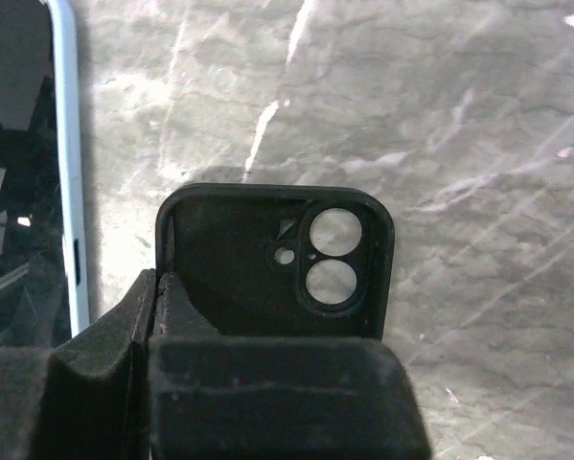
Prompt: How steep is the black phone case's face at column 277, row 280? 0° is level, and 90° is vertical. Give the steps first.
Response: Normal (right, down, forward): x=0.05, y=0.21, z=-0.98
Up: x=0.00, y=0.26, z=-0.97
Result: 4 degrees

